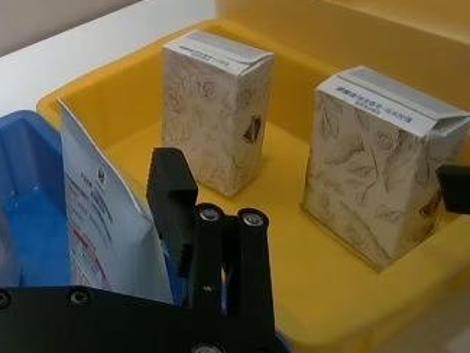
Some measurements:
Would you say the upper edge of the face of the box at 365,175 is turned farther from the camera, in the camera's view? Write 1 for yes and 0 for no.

0

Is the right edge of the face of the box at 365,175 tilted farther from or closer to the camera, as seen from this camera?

Closer.

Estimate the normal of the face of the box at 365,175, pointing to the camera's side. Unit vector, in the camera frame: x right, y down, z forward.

[-0.77, 0.45, -0.45]

